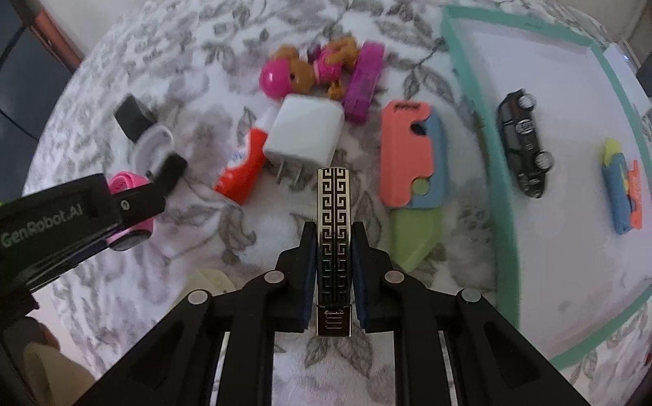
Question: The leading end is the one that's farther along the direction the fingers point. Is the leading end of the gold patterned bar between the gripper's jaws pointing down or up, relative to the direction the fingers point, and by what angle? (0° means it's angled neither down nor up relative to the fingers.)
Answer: up by 57 degrees

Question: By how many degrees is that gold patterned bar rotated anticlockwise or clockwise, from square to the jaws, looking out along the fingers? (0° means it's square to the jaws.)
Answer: 0 degrees

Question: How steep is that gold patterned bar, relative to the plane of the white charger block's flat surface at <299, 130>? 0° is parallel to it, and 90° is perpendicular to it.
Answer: 3 degrees

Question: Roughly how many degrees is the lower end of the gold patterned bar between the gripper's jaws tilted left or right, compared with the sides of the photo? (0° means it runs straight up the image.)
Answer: 0 degrees

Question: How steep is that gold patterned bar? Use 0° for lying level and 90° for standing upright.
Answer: 5 degrees

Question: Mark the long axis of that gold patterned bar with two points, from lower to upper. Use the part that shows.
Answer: <334, 336> and <333, 167>

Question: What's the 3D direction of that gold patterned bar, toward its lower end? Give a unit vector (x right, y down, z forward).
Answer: (0.00, 0.99, -0.16)

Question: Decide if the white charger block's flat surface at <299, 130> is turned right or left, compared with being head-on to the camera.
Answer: left

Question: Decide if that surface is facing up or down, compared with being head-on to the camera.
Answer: up

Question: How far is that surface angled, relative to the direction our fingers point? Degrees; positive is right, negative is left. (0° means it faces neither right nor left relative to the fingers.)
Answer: -10

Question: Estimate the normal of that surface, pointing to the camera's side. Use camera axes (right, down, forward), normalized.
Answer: (-0.16, -0.22, -0.96)

